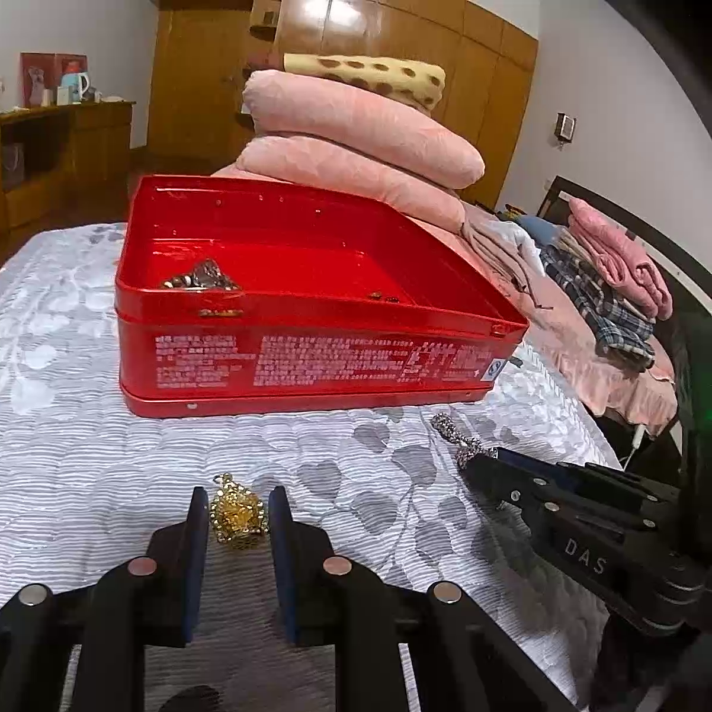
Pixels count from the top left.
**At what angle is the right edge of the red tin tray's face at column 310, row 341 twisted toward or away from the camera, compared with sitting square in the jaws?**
10 deg away

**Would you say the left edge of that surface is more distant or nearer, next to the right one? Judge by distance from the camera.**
nearer

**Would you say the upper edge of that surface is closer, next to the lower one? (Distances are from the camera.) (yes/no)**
yes

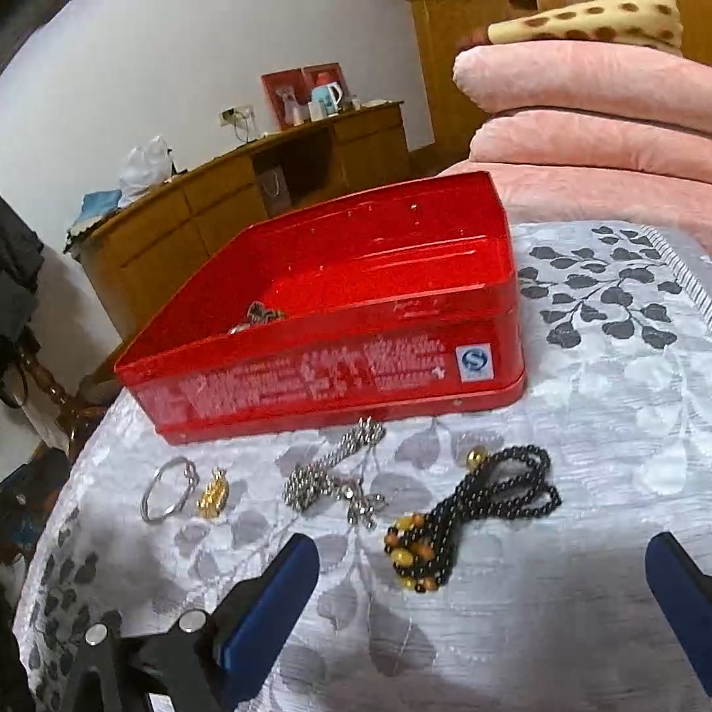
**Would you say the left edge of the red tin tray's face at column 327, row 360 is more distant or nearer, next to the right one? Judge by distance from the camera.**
more distant

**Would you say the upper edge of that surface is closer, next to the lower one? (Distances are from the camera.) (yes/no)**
yes

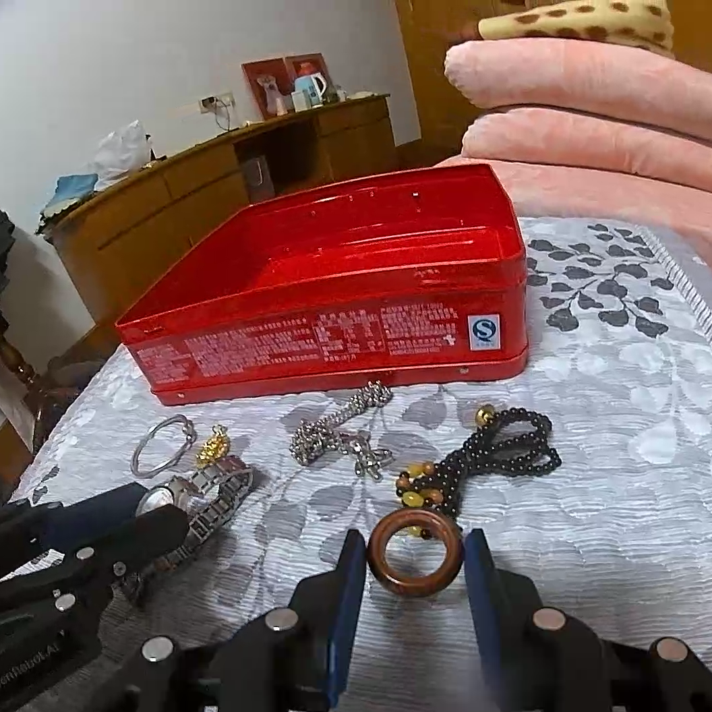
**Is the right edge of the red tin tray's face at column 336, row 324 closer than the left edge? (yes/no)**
yes

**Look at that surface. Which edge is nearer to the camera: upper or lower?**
upper

